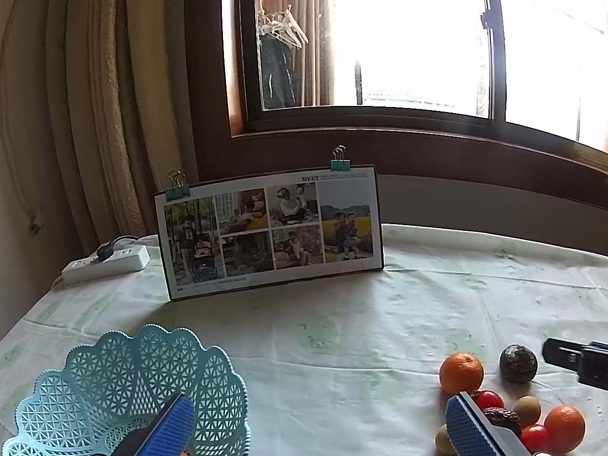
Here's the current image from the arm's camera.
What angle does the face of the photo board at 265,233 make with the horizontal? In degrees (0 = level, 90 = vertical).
72 degrees

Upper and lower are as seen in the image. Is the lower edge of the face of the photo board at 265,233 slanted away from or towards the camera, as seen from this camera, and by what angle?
3 degrees away from the camera

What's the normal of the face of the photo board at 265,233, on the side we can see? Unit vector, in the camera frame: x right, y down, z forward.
(0.14, 0.04, -0.99)

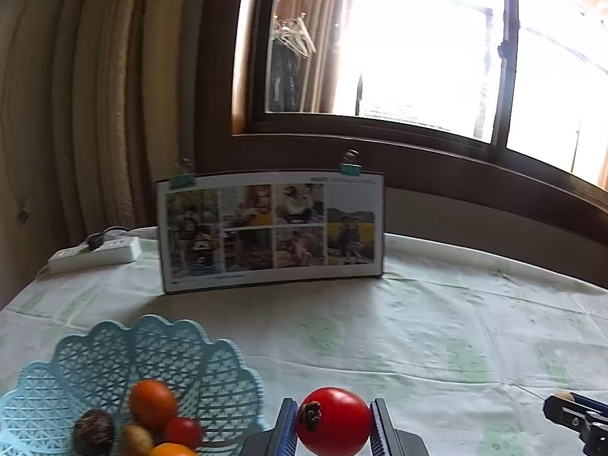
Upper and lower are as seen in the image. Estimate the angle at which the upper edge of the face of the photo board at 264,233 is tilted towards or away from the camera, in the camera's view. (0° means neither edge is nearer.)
2 degrees towards the camera

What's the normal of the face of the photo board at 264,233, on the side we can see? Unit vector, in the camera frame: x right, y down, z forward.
(0.19, 0.02, -0.98)

